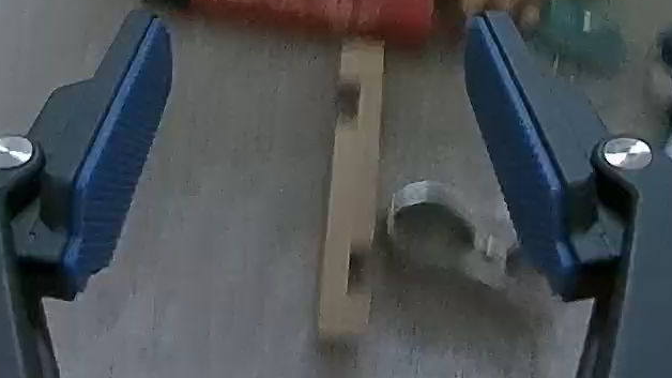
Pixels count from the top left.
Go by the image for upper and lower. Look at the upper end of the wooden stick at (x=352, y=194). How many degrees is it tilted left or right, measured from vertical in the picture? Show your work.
Ends: upper (x=364, y=38); lower (x=336, y=349)
Result: right by 5 degrees
